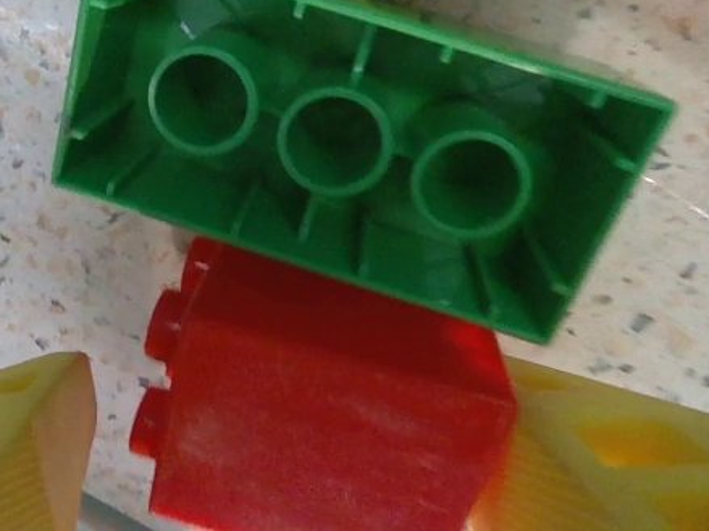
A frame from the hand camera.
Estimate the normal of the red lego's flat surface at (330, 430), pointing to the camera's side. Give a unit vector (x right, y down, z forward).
(-0.01, 0.44, -0.90)
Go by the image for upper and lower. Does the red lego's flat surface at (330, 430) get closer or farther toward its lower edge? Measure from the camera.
farther
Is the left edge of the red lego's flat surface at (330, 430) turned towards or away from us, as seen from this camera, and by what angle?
away from us by 4°
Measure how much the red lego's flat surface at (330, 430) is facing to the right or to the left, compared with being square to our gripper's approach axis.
to the left by 8°
